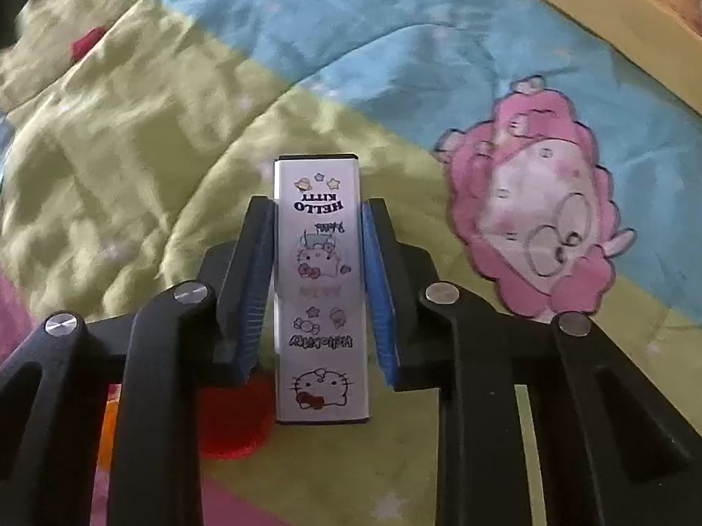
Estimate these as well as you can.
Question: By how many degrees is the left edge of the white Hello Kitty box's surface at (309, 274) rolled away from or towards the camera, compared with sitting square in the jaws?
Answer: away by 5°

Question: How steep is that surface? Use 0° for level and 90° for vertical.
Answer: 5°

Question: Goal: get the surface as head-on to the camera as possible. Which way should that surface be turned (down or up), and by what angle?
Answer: turn it down by 1°

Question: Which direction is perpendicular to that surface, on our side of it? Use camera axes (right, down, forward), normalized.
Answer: (-0.02, -0.04, -1.00)

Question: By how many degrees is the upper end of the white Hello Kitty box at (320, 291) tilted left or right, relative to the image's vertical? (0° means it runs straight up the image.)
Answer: left by 2°

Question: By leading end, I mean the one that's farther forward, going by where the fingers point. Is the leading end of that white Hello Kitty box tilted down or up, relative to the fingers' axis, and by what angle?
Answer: up by 51°

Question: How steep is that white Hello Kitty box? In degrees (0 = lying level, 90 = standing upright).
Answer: 4°

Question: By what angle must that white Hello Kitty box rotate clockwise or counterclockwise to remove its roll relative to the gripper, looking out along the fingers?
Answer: turn it clockwise by 2°

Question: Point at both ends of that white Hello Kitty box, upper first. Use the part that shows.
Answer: (316, 154) and (324, 425)

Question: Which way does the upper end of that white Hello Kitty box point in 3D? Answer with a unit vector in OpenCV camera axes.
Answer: (-0.05, -1.00, 0.04)

